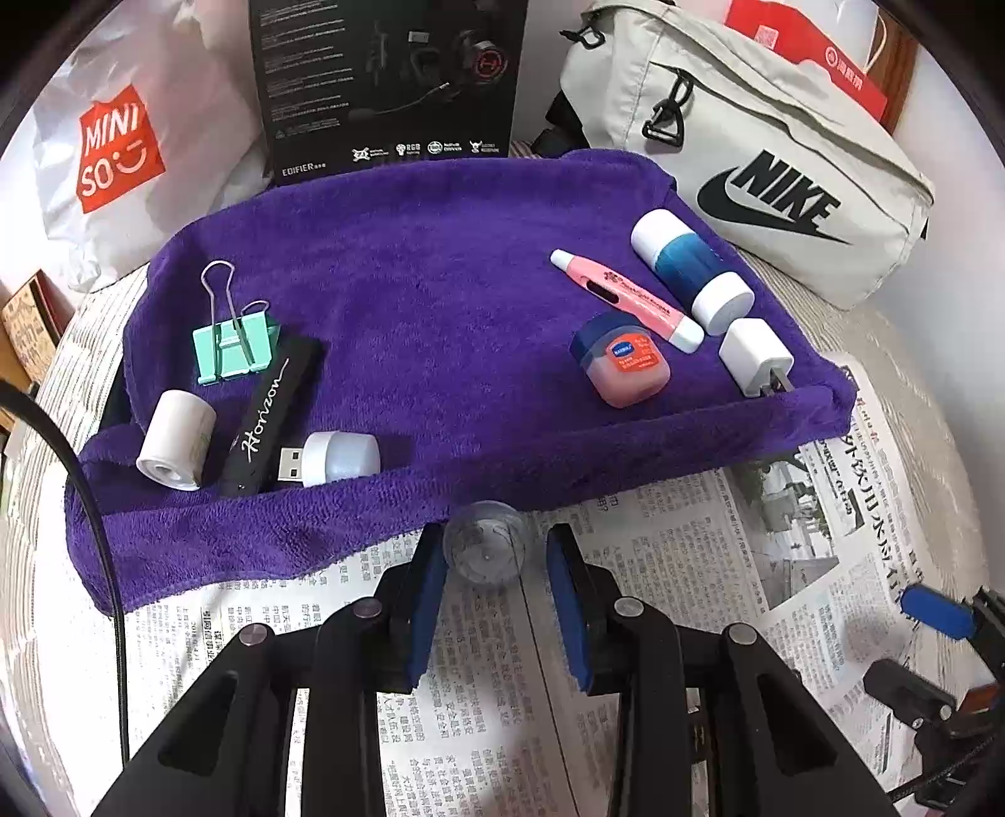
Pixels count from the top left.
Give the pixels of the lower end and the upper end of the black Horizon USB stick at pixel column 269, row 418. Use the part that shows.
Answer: column 238, row 505 and column 307, row 334
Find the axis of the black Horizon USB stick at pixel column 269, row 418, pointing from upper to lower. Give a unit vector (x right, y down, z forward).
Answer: (-0.07, 0.82, -0.57)
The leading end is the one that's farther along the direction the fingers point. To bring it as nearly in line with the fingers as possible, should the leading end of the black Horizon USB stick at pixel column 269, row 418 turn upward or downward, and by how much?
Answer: Turn it 44° downward
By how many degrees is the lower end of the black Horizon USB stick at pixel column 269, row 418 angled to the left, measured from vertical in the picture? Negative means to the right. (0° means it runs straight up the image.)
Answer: 22
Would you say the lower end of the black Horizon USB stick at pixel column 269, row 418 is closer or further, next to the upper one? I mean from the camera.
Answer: Closer
